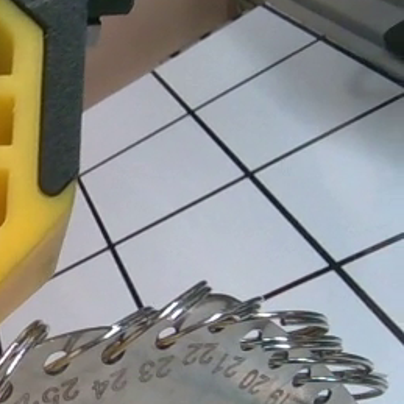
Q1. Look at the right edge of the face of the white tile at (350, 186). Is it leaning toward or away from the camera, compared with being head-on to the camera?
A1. toward the camera

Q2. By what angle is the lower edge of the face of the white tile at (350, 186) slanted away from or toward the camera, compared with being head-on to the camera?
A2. toward the camera by 46 degrees

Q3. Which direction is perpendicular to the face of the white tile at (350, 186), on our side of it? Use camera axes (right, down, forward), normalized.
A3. (-0.31, -0.69, -0.65)

